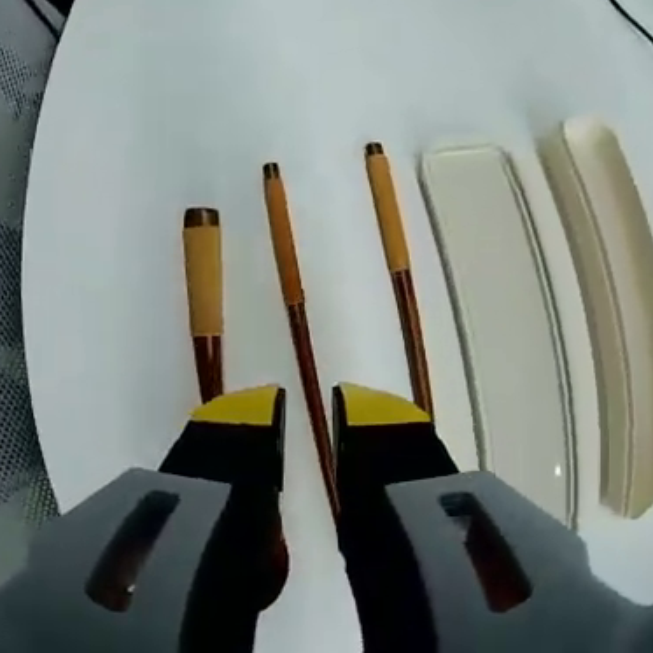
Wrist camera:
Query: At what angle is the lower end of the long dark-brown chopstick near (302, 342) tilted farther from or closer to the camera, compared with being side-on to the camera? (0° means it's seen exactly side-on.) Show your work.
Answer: Ends: lower (338, 517); upper (269, 163)
Axis, upper to lower (right, down, forward): [0.20, 0.98, -0.04]
Result: 0°
